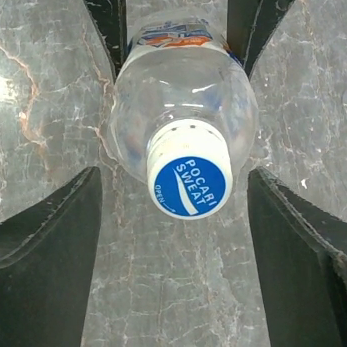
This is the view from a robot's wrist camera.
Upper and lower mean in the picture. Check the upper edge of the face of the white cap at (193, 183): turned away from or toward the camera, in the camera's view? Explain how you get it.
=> Normal (right, down, forward): (0.06, 0.36, -0.93)
Result: toward
